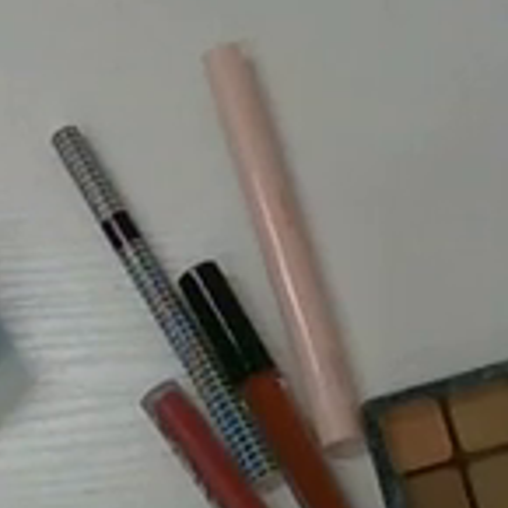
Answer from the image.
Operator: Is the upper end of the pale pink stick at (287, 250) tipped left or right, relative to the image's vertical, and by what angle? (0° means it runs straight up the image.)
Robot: left by 18°
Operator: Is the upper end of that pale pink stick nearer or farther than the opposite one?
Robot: farther
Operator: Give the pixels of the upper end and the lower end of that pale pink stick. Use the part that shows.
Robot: (222, 46) and (350, 451)
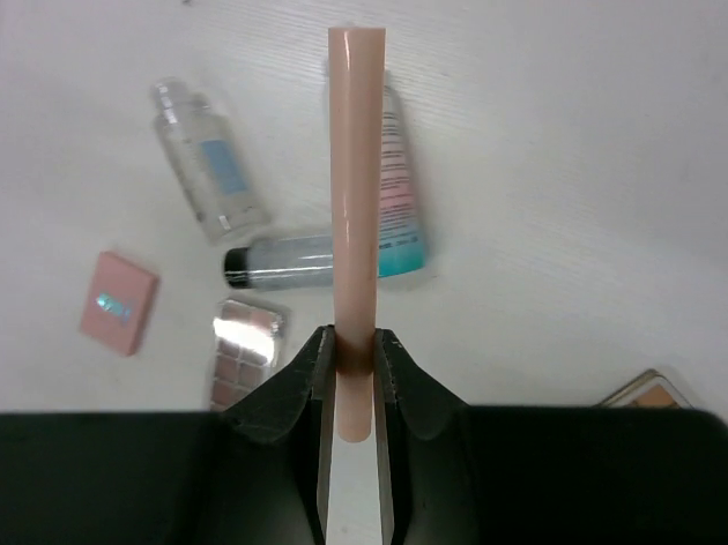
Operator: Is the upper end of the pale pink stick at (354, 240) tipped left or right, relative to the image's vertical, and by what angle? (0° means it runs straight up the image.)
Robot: right by 1°
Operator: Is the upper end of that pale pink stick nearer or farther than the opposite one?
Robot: nearer
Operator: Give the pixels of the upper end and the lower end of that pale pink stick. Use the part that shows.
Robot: (356, 28) and (352, 441)
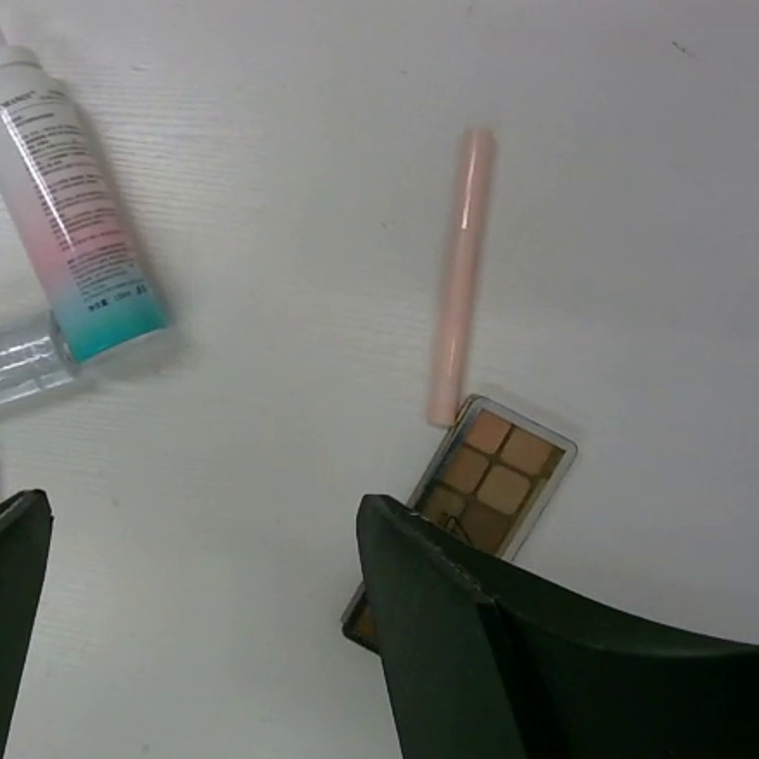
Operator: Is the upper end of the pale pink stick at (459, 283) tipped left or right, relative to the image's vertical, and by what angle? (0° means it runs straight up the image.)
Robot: right by 8°
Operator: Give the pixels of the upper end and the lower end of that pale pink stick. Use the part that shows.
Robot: (481, 128) and (439, 426)
